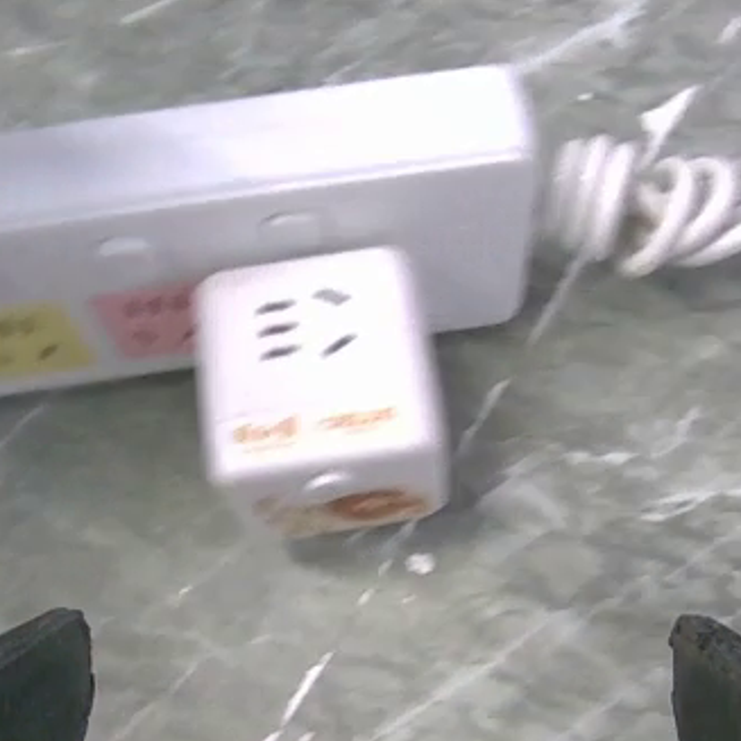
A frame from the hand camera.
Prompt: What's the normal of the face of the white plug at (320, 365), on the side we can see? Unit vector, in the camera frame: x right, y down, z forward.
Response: (-0.07, -0.43, -0.90)

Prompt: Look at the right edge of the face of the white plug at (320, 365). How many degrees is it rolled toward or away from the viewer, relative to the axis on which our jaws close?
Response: toward by 2°

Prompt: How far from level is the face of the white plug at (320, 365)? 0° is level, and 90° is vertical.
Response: 8°

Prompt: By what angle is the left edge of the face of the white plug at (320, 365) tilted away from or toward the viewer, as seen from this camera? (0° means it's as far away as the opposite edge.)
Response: away by 8°

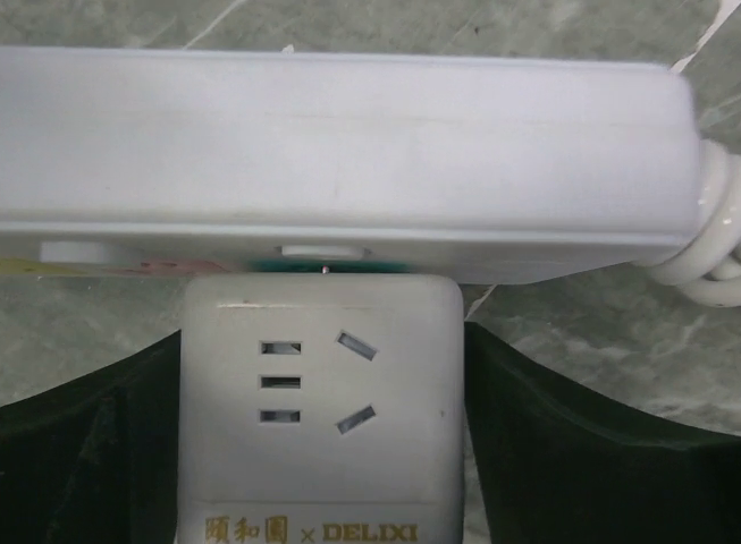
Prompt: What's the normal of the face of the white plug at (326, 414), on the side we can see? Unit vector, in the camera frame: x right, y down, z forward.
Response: (0.06, -0.10, -0.99)

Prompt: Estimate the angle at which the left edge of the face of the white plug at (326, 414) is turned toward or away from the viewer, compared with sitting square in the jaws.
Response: toward by 2°

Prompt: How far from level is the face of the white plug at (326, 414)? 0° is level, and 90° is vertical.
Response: 12°

